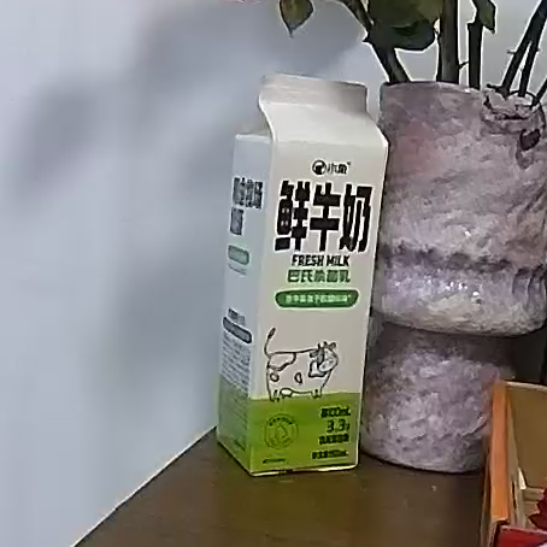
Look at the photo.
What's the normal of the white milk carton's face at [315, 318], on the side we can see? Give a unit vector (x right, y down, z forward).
[0.33, 0.15, -0.93]
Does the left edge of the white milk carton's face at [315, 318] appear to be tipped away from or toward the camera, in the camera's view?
toward
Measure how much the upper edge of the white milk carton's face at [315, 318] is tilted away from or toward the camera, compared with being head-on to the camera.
12° toward
